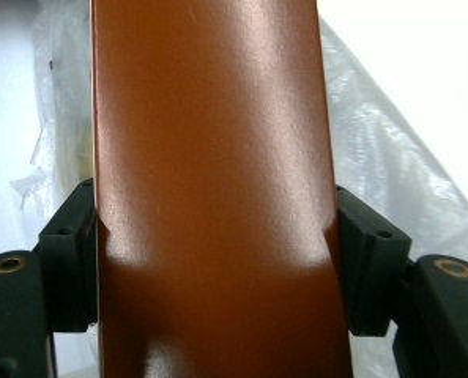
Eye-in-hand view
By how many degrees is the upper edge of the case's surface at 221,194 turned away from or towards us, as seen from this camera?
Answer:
5 deg away.
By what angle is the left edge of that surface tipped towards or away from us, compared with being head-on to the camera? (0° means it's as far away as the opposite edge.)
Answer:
6 deg towards.
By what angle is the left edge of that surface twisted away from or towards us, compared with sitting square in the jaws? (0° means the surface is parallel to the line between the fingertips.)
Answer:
2 deg away.
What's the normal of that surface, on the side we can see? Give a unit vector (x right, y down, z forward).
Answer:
[0.13, -0.10, -0.99]
